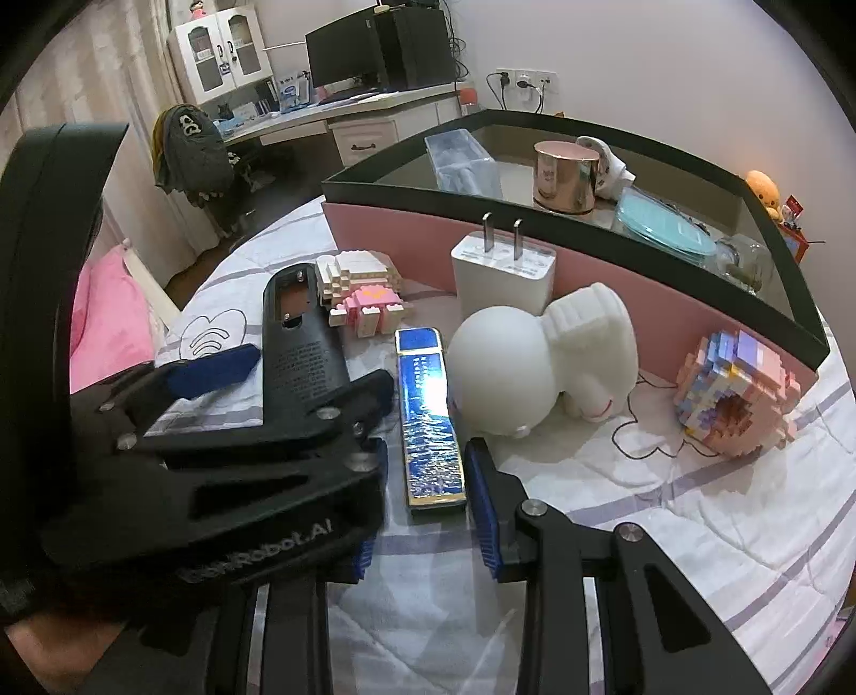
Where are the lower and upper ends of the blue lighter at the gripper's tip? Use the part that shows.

(437, 510) and (419, 327)

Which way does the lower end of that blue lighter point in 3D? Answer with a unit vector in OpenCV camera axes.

[0.08, 0.74, -0.66]

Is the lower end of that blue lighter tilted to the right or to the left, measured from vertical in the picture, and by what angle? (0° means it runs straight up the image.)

5 deg right

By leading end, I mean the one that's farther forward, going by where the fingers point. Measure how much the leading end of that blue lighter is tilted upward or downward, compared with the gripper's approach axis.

37 deg up

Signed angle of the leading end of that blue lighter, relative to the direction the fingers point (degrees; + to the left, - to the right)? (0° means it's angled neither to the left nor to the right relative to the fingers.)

5

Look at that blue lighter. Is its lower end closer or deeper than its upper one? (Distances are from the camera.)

Closer

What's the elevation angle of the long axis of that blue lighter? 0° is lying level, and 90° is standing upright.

0 deg

